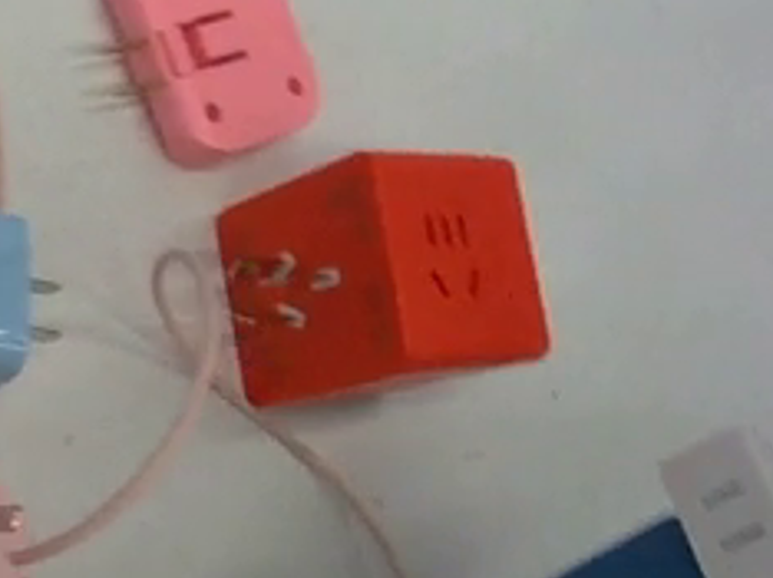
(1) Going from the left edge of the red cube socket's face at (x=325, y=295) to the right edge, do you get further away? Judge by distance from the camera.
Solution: No.
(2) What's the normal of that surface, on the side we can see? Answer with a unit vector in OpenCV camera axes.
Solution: x=-0.64, y=0.04, z=-0.77
